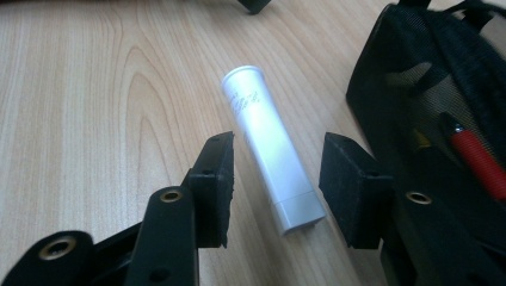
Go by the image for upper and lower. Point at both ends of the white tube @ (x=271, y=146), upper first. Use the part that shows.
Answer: (x=238, y=67) and (x=304, y=226)
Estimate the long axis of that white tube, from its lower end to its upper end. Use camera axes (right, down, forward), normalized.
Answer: (-0.32, -0.84, 0.43)
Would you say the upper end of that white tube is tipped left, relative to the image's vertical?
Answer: Yes
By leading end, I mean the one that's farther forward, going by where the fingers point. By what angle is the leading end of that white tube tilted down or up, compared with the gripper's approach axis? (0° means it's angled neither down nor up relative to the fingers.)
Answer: Up by 45 degrees
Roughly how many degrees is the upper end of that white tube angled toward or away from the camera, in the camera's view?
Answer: Away by 26 degrees
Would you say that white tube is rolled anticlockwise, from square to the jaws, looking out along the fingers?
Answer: Yes
